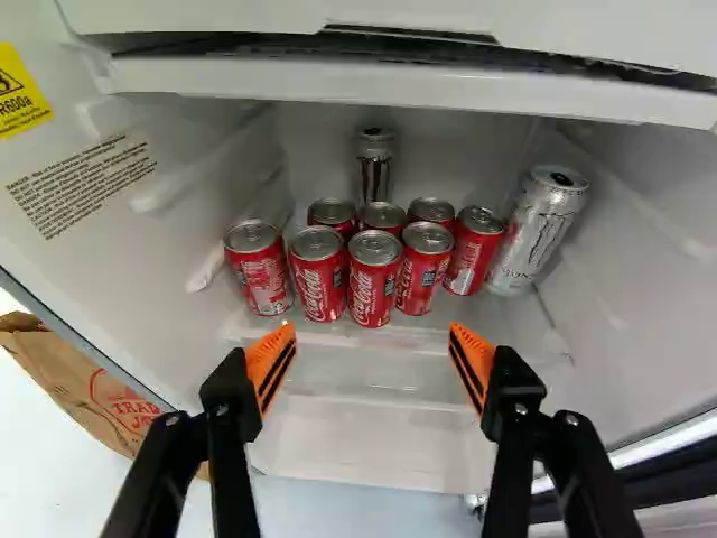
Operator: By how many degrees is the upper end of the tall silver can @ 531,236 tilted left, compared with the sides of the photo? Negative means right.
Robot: -26
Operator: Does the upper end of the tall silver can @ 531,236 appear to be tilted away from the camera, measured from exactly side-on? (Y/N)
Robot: N
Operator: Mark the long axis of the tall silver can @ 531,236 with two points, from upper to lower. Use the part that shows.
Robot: 565,166 and 502,296
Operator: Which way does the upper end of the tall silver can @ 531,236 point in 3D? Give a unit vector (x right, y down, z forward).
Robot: [-0.01, -0.77, -0.63]
